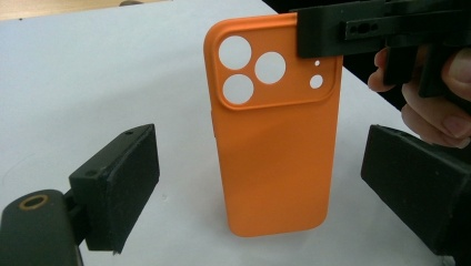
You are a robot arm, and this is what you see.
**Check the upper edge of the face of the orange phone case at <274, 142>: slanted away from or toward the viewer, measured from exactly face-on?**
Toward.

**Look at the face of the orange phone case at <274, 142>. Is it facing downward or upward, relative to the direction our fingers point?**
Down.

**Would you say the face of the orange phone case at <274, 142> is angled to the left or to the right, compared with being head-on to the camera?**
Right.

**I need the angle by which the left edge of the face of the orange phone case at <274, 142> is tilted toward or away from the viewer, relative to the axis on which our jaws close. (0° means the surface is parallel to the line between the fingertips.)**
5° toward.

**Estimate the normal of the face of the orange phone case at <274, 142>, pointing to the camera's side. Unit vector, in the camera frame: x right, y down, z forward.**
(0.09, 0.45, -0.89)

